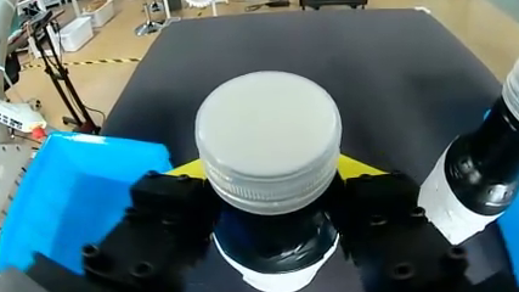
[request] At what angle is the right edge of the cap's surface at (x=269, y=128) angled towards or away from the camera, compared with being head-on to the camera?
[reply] 2 deg towards
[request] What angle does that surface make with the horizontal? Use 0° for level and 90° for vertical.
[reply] 13 deg
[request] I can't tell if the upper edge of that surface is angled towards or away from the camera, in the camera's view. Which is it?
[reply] away
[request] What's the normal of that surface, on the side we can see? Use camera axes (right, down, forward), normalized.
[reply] (-0.06, -0.41, -0.91)
